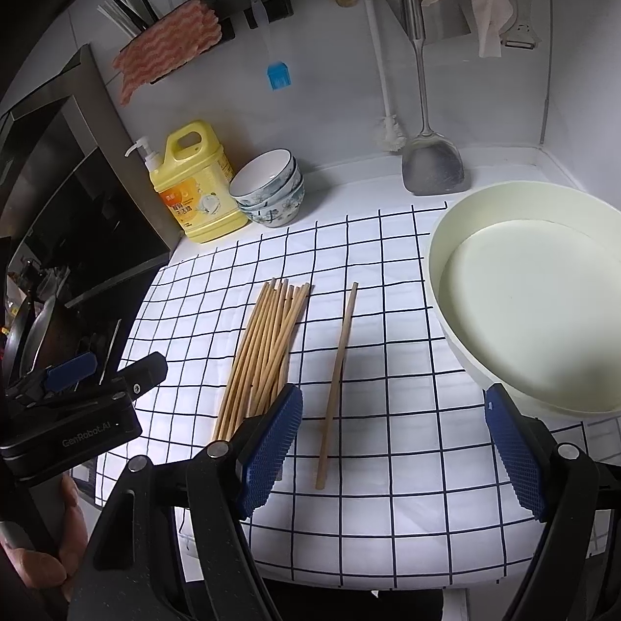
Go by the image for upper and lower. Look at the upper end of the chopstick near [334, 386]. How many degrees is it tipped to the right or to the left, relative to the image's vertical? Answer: Right by 10 degrees
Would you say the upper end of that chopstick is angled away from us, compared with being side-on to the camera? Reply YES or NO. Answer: YES
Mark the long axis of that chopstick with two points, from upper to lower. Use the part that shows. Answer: [355, 282] and [318, 489]
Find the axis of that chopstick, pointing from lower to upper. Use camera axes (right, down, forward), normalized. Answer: [0.24, -0.83, 0.51]
